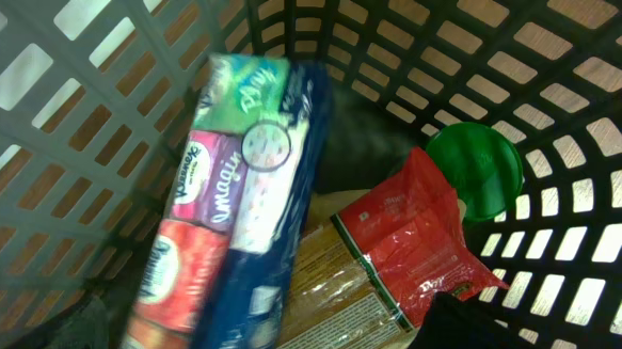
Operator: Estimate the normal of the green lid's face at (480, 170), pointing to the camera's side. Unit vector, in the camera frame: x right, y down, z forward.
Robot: x=-0.17, y=-0.15, z=-0.98
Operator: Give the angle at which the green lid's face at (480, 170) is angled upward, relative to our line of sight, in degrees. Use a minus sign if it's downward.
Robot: 9
